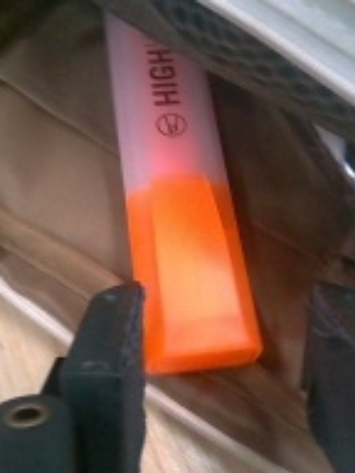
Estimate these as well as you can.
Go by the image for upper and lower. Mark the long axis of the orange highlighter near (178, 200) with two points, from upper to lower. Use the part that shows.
(134, 12) and (218, 369)

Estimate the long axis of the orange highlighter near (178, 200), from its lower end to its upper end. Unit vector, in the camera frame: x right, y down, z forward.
(-0.20, -0.89, 0.42)

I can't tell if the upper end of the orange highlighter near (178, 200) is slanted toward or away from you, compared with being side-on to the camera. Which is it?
away from me

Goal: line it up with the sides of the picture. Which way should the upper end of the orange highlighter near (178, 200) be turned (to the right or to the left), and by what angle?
turn it 13° to the right

